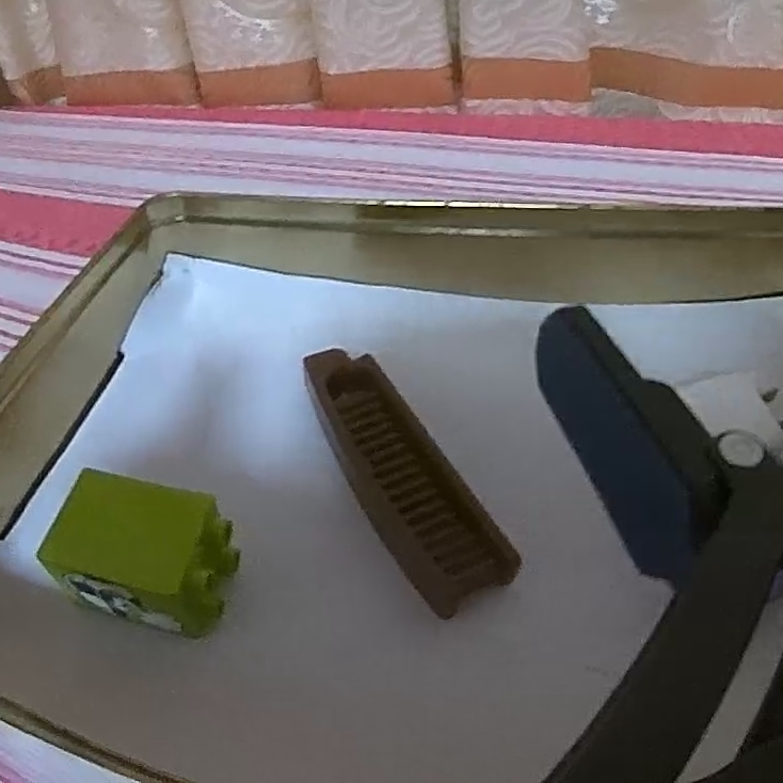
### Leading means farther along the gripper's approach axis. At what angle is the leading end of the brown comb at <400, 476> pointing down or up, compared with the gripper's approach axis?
Up by 8 degrees.

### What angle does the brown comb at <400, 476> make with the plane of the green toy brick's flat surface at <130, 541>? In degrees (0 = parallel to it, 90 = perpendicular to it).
0 degrees.

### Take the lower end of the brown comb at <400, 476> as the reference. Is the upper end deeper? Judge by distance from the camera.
Yes.

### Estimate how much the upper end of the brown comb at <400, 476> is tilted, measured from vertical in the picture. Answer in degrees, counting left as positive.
32

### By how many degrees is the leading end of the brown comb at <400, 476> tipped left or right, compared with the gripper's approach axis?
Left by 18 degrees.

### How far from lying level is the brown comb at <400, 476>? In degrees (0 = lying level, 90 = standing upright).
4 degrees.

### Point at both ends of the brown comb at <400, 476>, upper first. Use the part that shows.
<322, 347> and <479, 603>

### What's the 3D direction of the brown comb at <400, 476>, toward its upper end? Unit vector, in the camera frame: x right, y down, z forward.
x=-0.45, y=-0.68, z=0.58

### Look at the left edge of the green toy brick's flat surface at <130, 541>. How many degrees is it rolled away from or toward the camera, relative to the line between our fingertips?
Away from the camera by 7 degrees.

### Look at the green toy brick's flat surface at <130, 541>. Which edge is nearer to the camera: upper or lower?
The lower edge.

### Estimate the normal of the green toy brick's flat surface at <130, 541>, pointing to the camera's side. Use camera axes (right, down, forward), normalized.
x=0.00, y=-0.64, z=-0.77

